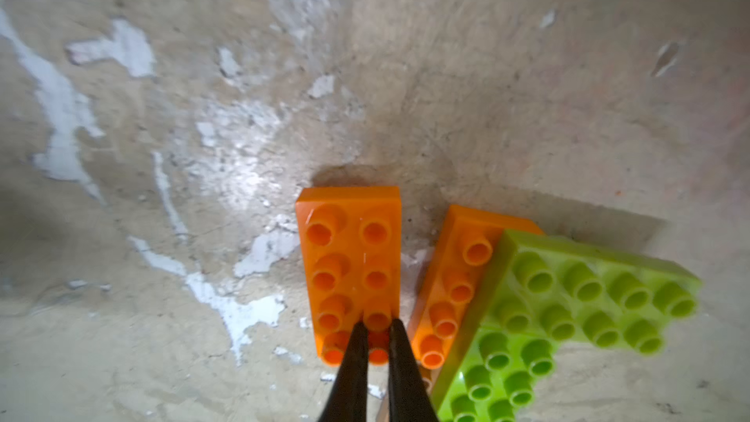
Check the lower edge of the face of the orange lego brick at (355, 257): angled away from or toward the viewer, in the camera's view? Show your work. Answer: Normal (right, down, forward): x=0.00, y=0.42, z=-0.91
Result: Away.
